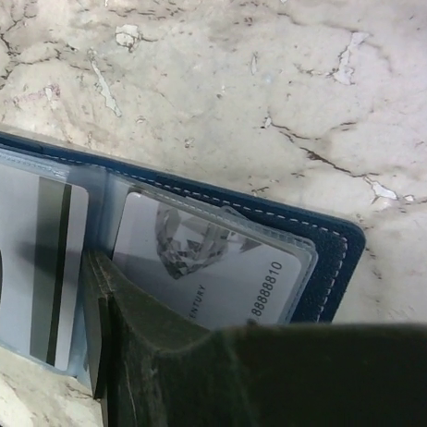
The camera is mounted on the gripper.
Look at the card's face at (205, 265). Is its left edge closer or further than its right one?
further

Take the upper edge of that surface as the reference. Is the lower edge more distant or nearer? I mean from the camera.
more distant

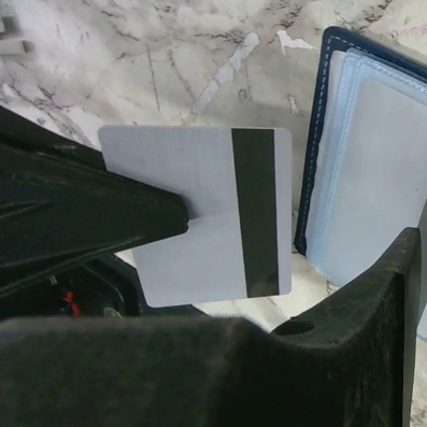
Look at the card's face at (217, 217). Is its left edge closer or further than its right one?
further

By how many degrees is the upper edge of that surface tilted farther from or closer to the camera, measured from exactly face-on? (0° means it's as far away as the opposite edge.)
closer by 40 degrees

